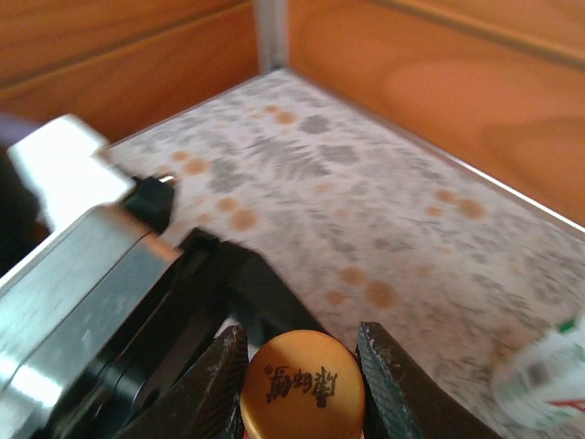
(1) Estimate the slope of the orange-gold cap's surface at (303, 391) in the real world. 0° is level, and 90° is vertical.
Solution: 1 degree.
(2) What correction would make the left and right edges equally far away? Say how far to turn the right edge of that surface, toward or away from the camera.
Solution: Turn it 1 degree toward the camera.
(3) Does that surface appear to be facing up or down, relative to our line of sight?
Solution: Up.
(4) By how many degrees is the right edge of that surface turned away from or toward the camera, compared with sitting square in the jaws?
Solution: 1 degree away.
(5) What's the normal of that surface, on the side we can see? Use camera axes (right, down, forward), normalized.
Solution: x=0.00, y=-0.63, z=-0.77
